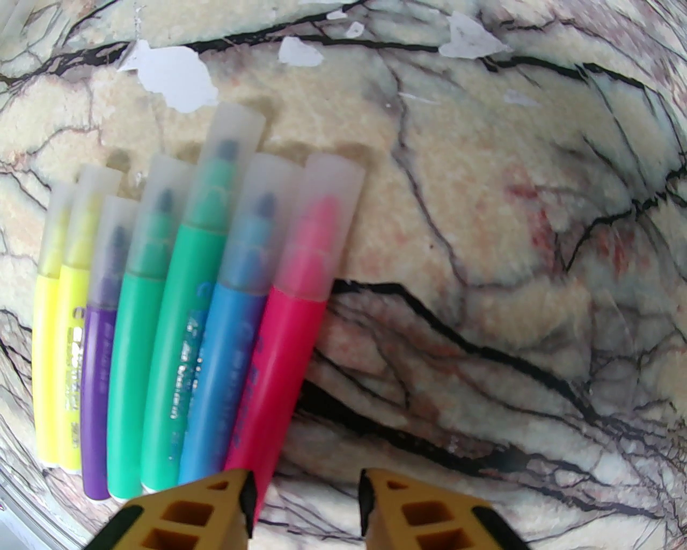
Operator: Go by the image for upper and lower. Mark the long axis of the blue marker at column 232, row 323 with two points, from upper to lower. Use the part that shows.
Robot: column 278, row 157 and column 197, row 488
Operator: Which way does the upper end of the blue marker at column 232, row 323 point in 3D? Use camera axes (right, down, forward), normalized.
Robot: (0.27, -0.96, 0.01)
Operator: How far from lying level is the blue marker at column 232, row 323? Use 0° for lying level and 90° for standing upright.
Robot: 6 degrees.
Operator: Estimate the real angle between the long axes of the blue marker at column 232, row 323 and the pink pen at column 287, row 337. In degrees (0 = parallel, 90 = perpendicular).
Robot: 2 degrees.
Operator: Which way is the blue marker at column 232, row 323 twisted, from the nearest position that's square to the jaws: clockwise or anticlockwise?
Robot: Clockwise.
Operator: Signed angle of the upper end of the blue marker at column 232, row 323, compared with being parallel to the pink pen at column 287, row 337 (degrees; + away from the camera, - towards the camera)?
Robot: 2
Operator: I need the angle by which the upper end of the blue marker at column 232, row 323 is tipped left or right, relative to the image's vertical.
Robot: Right by 14 degrees.
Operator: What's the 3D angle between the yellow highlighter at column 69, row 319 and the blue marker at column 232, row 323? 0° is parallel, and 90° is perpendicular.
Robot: 4 degrees.
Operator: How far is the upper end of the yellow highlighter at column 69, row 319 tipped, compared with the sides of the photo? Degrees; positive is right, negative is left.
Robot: 4
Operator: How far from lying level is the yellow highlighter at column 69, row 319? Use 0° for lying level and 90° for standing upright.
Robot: 1 degree.
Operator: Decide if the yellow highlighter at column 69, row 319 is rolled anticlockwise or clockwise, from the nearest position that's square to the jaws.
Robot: Clockwise.
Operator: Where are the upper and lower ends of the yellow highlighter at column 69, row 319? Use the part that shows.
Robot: column 97, row 165 and column 73, row 473
